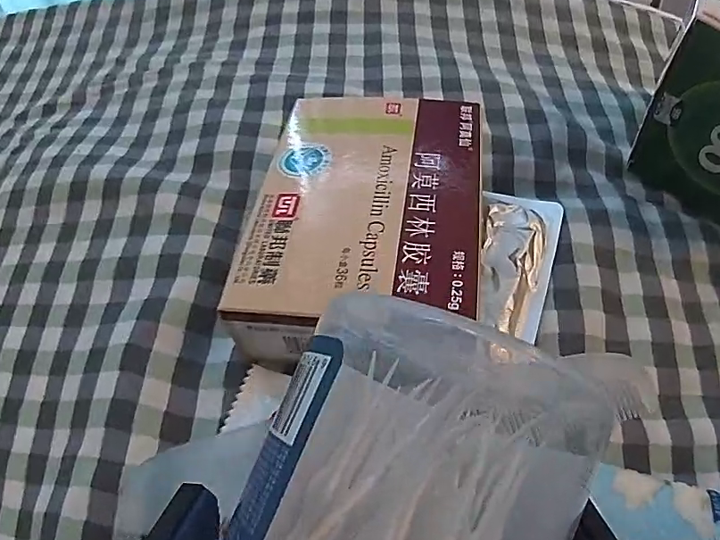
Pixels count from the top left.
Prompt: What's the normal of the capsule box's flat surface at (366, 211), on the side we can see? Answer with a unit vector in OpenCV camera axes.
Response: x=-0.09, y=-0.61, z=-0.79

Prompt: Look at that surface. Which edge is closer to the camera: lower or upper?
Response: lower

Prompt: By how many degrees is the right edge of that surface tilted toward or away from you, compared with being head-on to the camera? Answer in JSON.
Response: {"direction": "toward", "degrees": 7}

